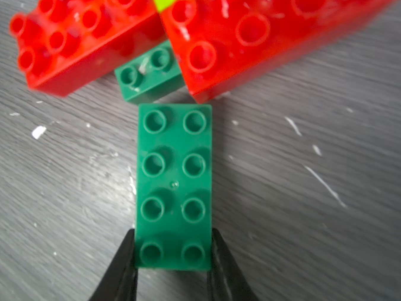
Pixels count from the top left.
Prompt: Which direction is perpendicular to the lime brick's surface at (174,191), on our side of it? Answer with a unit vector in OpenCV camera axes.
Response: (0.07, 0.03, -1.00)

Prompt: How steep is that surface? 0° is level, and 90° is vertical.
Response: 14 degrees

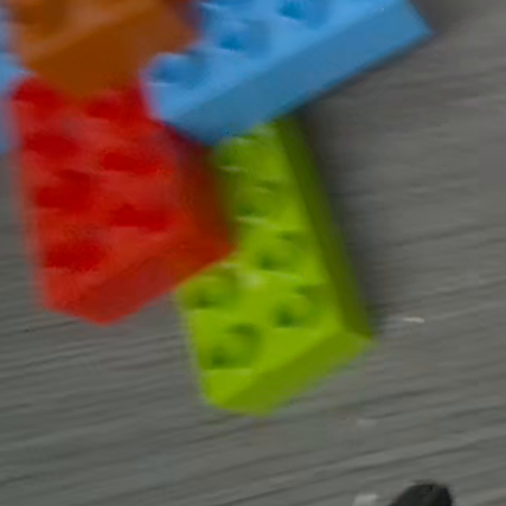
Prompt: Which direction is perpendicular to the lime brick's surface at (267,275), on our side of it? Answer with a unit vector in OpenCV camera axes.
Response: (-0.52, -0.33, -0.79)

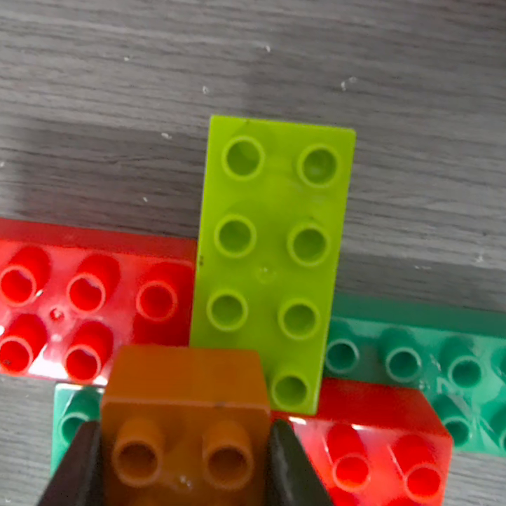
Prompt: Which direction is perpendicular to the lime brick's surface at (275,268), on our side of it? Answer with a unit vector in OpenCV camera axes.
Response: (0.12, 0.26, -0.96)

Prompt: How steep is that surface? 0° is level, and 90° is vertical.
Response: 5 degrees

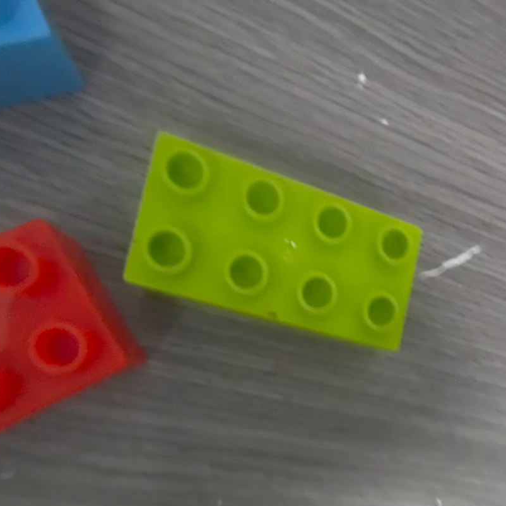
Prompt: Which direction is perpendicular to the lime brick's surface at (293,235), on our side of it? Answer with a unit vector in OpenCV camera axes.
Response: (0.02, -0.20, -0.98)

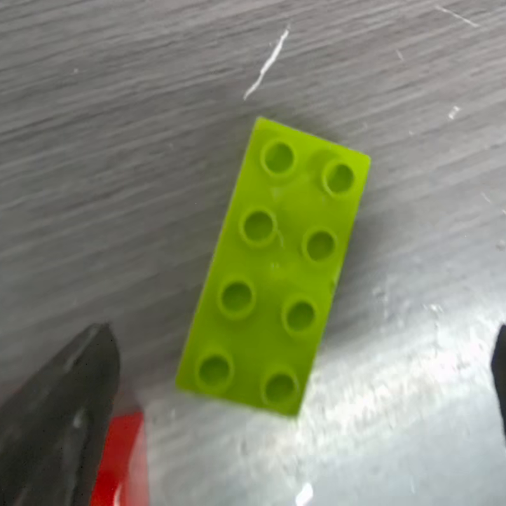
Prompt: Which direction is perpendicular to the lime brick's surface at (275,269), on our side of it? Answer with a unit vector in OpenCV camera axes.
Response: (0.07, 0.19, -0.98)

